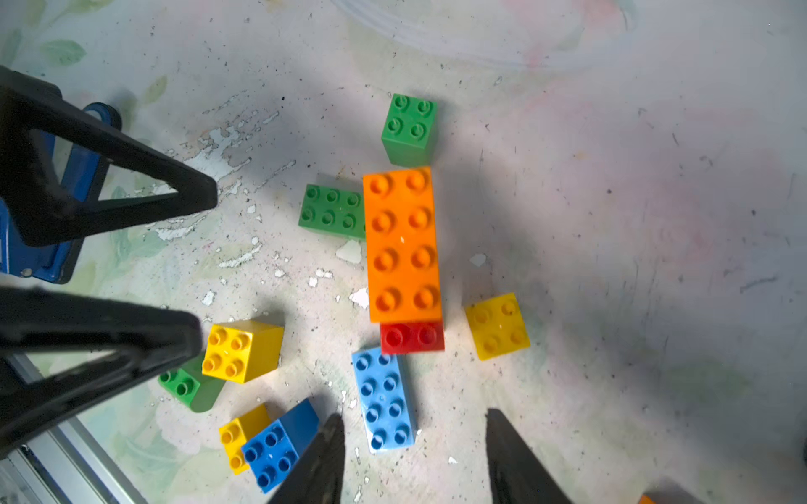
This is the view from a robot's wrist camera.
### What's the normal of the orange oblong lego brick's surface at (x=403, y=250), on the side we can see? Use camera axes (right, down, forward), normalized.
[-0.07, -0.14, -0.99]

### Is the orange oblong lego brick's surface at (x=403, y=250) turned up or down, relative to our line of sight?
Up.

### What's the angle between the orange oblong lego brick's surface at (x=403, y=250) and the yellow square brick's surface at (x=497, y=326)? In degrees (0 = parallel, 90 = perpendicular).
2°.

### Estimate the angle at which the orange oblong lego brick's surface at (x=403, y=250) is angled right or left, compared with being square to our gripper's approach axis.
4° left.

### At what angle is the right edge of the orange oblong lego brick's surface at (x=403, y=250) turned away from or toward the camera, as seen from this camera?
4° toward the camera.

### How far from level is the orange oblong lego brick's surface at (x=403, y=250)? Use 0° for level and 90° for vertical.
3°.

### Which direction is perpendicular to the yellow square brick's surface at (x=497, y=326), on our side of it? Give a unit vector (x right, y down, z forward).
[-0.09, -0.16, -0.98]

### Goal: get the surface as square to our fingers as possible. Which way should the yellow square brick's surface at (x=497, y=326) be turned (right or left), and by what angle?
Turn it 5° right.

